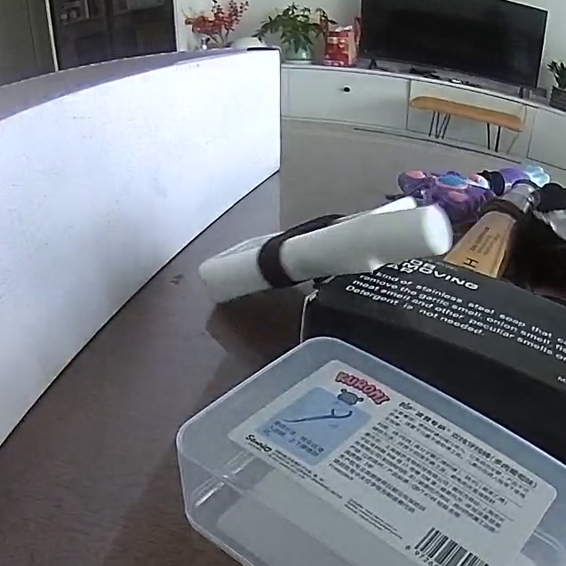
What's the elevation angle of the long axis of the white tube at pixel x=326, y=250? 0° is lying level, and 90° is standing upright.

28 degrees

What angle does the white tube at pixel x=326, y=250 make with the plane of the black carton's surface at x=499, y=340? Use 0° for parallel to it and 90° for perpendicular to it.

27 degrees

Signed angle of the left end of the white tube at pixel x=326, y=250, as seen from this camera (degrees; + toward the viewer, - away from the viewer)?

-39

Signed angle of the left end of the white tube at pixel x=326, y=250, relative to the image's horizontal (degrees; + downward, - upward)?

13

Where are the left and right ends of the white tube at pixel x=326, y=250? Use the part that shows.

x=202, y=284 and x=452, y=228

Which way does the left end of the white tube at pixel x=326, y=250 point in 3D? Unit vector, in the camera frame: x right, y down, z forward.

x=-0.73, y=0.17, z=0.66

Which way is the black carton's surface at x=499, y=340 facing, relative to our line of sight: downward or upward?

up

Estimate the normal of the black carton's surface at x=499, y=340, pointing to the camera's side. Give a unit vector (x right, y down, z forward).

x=-0.02, y=-0.89, z=-0.46

